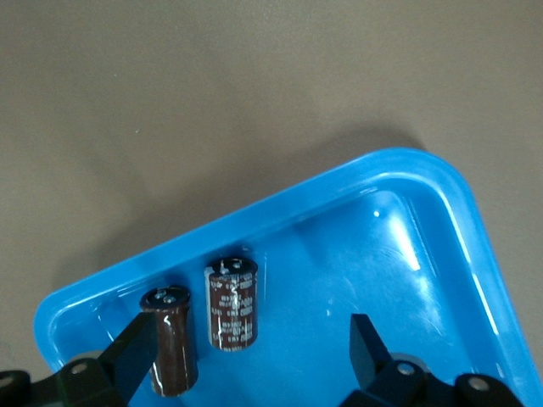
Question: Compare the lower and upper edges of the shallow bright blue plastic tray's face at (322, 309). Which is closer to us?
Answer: Upper.

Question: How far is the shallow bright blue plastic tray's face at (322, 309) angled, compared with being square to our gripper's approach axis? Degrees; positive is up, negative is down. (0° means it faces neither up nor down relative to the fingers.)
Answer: -10

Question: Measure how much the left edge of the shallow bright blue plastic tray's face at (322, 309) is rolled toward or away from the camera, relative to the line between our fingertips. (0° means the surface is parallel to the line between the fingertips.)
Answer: Away by 8 degrees.

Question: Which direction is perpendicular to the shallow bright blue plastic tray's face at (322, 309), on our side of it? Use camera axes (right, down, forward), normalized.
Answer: (-0.15, 0.25, -0.96)

